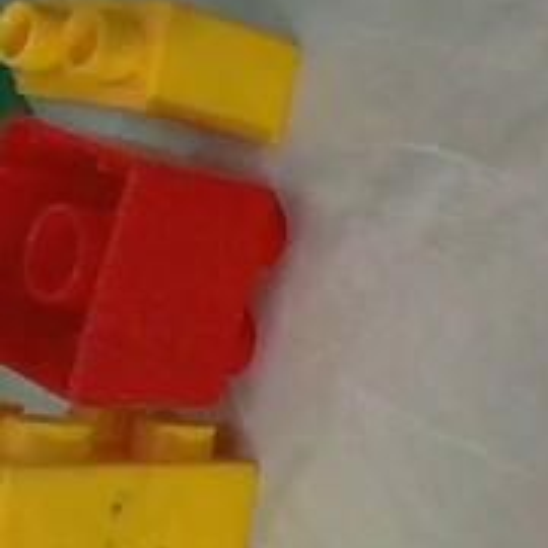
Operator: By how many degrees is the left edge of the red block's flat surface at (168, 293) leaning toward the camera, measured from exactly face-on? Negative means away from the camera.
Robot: 33
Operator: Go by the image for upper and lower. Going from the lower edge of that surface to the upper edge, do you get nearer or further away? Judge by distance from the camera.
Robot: nearer
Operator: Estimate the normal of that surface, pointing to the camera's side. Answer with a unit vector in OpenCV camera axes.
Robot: [0.59, 0.20, -0.78]
